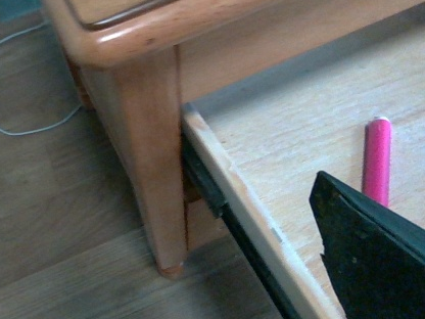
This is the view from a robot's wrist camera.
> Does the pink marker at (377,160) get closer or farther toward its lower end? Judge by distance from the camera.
closer
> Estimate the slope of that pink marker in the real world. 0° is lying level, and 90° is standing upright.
4°
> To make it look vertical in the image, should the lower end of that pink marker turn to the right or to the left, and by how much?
turn it right by 3°
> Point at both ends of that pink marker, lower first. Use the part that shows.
(374,204) and (379,116)
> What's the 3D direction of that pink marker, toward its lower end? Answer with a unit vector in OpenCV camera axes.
(-0.23, 0.88, -0.42)
